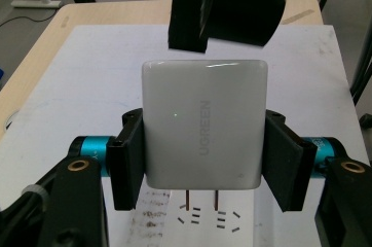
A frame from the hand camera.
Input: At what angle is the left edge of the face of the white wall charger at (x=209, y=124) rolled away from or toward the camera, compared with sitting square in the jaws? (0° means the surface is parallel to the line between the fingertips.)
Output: 2 degrees away from the camera.
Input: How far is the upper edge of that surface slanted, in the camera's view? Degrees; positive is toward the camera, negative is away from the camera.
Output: 11
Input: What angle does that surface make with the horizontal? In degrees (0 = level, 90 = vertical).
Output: 42 degrees.
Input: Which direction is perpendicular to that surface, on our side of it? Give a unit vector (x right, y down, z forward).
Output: [-0.01, 0.18, -0.98]
